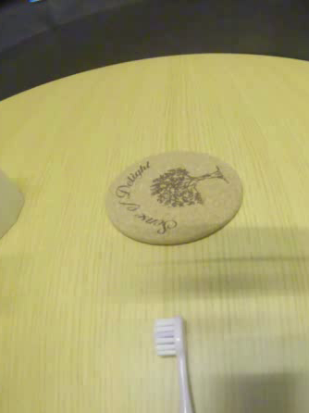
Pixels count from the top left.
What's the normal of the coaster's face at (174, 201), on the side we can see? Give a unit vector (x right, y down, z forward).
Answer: x=-0.18, y=-0.60, z=-0.78
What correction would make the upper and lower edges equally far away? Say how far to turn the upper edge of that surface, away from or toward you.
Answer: turn it toward me by 38°
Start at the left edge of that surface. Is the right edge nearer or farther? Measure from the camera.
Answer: nearer
